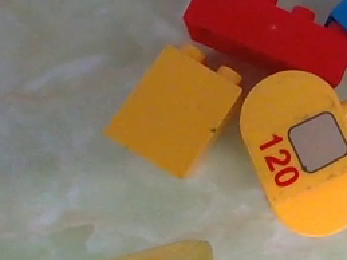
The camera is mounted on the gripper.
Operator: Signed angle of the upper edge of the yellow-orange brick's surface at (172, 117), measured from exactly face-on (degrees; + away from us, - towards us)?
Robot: 5
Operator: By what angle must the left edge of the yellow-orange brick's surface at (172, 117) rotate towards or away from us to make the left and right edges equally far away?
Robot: turn it towards us by 7°
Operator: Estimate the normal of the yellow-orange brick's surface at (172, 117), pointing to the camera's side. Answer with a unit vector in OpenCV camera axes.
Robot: [-0.12, -0.07, -0.99]
